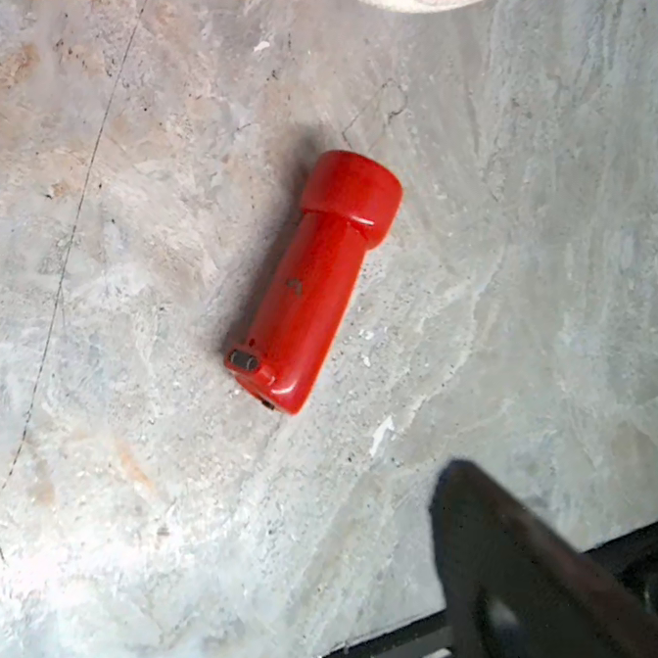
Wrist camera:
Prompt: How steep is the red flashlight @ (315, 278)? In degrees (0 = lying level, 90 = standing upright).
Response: 4°.

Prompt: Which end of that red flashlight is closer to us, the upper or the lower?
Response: Lower.

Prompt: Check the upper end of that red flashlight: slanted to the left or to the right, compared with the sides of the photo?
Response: Right.

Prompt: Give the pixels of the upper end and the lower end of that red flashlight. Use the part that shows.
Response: (370, 159) and (260, 400)

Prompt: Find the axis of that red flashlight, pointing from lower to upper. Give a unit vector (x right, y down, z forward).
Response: x=0.44, y=-0.87, z=0.20

